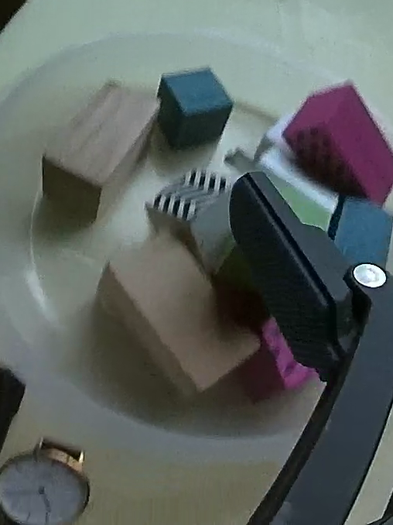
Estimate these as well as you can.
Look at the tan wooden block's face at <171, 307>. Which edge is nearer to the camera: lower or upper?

the lower edge

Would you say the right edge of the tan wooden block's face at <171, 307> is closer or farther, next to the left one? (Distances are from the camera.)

farther

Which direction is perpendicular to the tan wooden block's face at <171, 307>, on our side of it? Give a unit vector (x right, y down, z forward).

x=0.23, y=-0.43, z=-0.88

